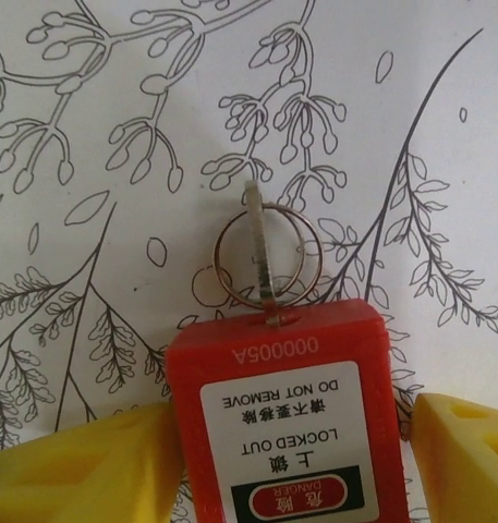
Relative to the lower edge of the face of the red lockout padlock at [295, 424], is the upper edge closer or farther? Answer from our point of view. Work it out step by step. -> Normal (right, down, forward): [-0.07, 0.12, -0.99]
Result: Closer.
